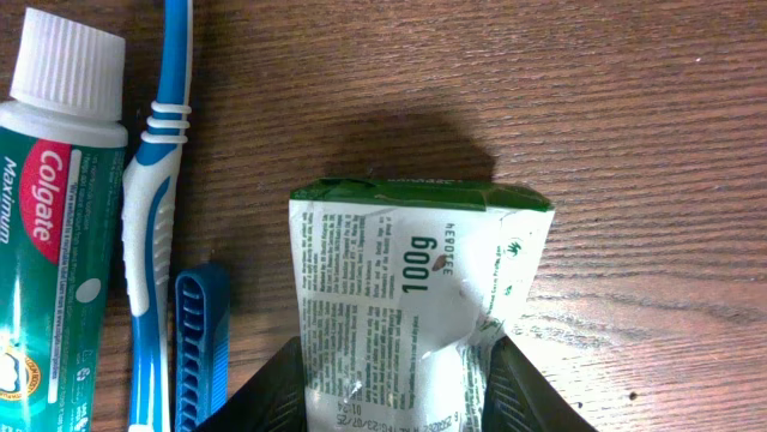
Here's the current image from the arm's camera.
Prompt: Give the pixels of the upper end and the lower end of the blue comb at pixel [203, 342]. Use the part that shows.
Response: [206, 264] and [200, 429]

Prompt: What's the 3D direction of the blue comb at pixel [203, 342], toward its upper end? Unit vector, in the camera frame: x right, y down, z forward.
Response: (0.14, -0.96, -0.23)

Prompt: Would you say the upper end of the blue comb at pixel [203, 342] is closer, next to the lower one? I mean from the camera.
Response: Yes

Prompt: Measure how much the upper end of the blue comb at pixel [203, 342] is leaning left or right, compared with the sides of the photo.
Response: 2° right

